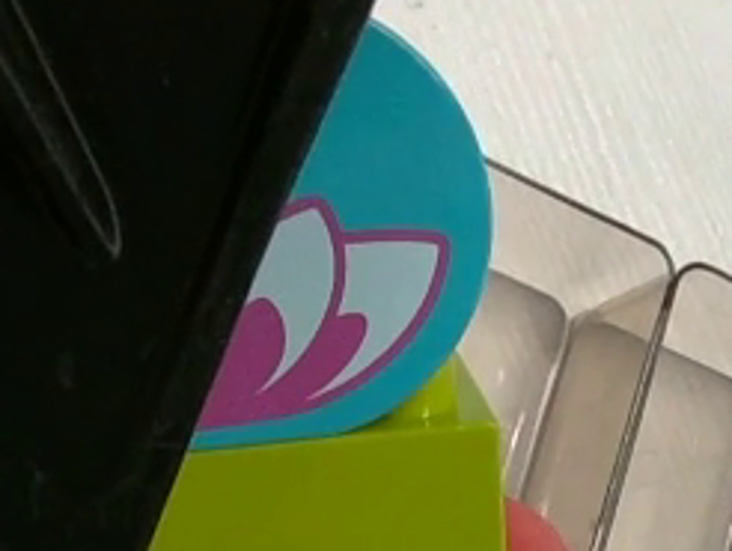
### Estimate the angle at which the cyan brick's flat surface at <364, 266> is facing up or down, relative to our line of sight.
Down by 11 degrees

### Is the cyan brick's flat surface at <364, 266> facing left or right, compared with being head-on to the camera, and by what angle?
Right by 7 degrees

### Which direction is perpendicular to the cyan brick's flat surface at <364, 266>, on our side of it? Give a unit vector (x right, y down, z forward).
[0.12, 0.20, -0.97]

